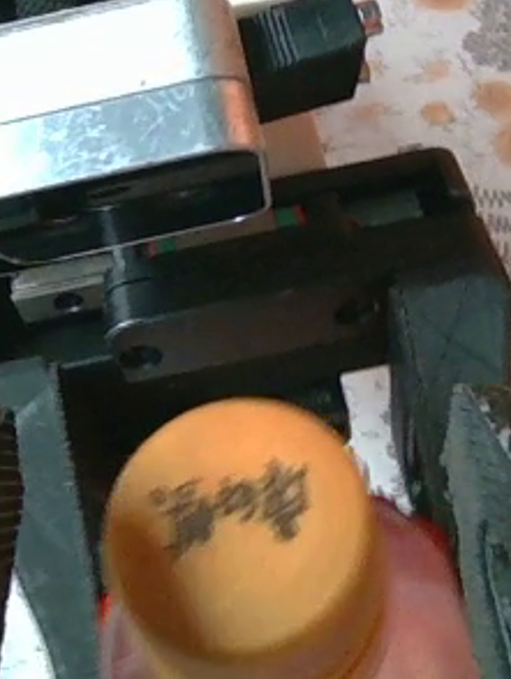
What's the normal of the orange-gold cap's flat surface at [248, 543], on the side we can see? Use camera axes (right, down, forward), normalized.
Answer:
x=-0.09, y=-0.44, z=-0.89
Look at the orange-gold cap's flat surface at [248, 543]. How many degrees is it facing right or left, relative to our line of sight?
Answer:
Left by 6°
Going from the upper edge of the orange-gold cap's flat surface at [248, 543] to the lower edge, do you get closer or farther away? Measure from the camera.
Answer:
Closer
